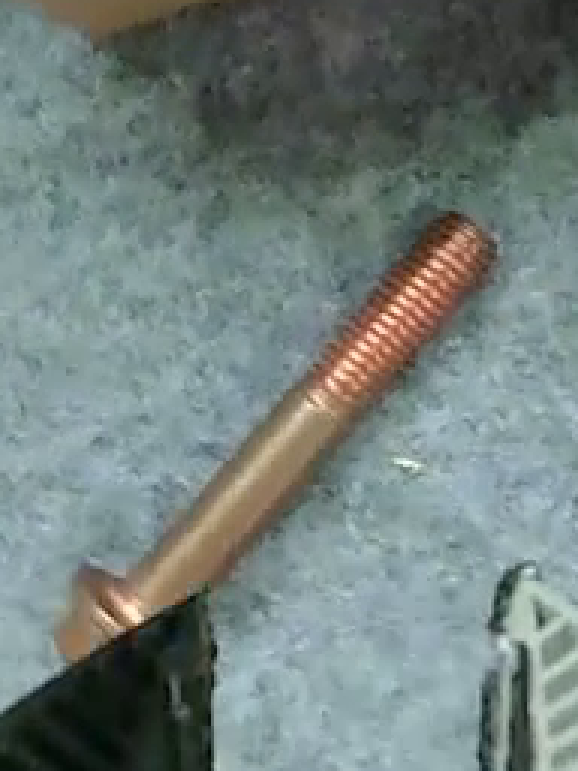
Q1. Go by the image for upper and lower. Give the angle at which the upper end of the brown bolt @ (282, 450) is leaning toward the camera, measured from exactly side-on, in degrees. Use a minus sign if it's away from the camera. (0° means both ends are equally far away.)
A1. 6

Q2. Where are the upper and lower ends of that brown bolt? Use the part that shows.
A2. (483, 231) and (80, 669)

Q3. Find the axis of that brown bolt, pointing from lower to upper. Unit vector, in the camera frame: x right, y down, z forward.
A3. x=0.67, y=-0.74, z=-0.06

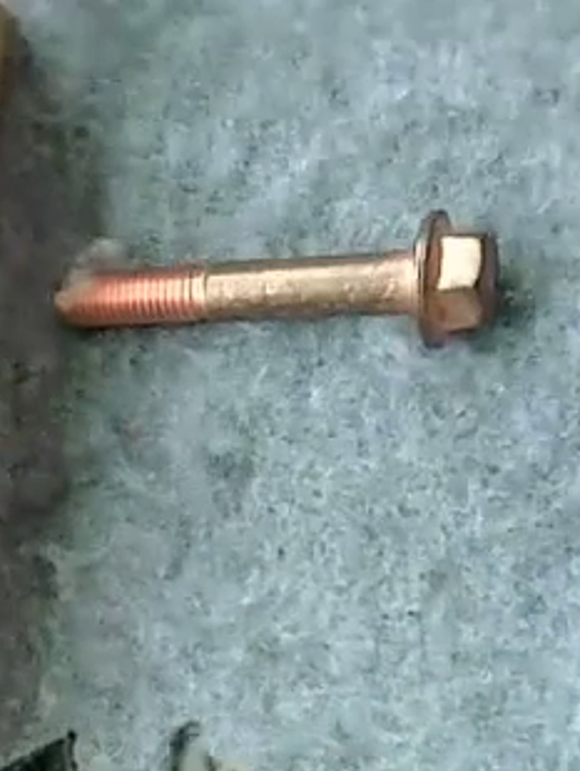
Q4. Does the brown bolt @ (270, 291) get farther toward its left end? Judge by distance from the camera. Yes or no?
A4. yes

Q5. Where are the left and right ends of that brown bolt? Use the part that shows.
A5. (55, 302) and (497, 279)

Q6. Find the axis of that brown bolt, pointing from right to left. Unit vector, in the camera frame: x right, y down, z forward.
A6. x=-0.93, y=-0.01, z=0.38

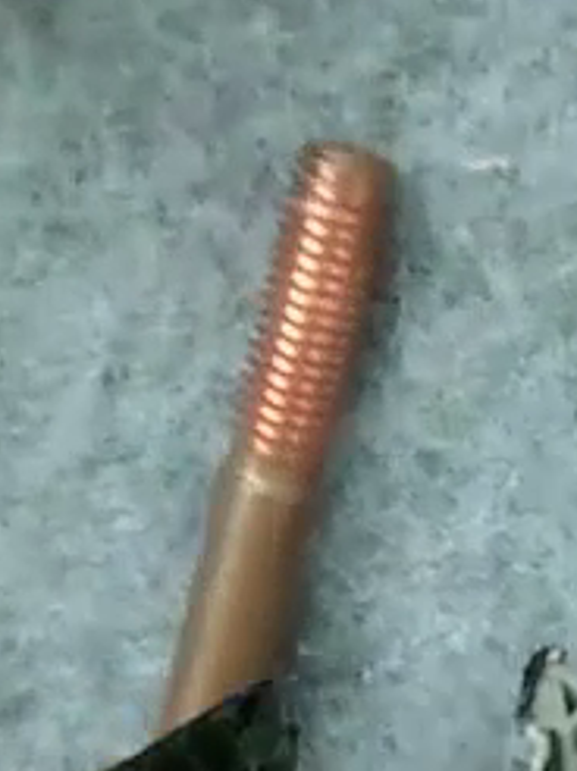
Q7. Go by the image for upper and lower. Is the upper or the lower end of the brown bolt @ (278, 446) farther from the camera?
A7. lower

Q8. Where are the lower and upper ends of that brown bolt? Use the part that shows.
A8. (207, 743) and (349, 145)

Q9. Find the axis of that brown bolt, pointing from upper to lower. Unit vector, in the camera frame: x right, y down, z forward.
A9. x=-0.22, y=0.92, z=0.33

